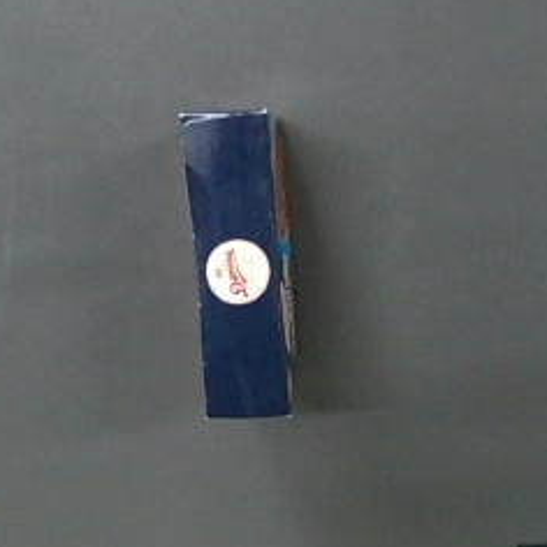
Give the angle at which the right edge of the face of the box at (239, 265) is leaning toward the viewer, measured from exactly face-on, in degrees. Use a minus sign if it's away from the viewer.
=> 3
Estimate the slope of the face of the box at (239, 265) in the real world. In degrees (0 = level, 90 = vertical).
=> 2°
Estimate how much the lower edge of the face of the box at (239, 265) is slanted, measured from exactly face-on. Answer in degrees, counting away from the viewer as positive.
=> 8
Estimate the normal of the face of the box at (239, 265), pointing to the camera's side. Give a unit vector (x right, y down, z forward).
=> (-0.01, 0.16, -0.99)
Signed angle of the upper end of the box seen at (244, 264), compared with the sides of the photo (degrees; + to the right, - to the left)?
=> -4
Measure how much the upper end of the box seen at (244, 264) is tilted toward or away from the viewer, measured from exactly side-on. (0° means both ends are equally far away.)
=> 9° toward
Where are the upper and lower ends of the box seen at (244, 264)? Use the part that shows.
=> (235, 111) and (254, 418)
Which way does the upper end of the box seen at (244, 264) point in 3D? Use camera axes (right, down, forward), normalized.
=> (-0.06, -0.99, -0.16)
